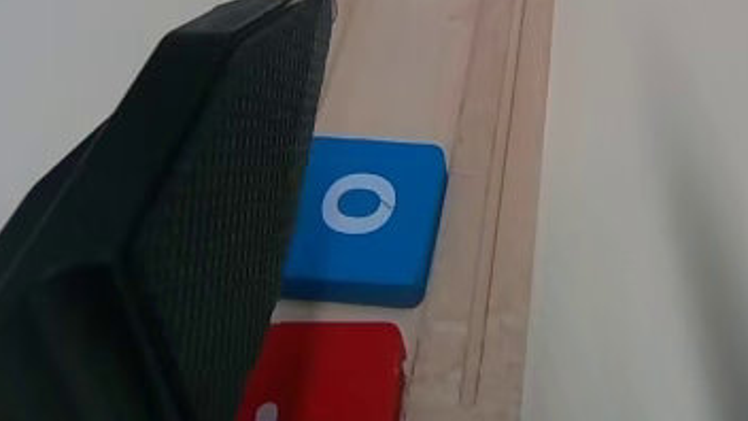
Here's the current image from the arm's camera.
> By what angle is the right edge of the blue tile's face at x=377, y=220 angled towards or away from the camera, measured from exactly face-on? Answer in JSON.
{"direction": "towards", "degrees": 8}
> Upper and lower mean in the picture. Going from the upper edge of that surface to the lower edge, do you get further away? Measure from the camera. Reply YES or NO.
NO
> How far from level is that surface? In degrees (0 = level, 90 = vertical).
2°.
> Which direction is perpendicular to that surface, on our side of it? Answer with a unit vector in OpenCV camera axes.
(-0.12, -0.54, -0.83)
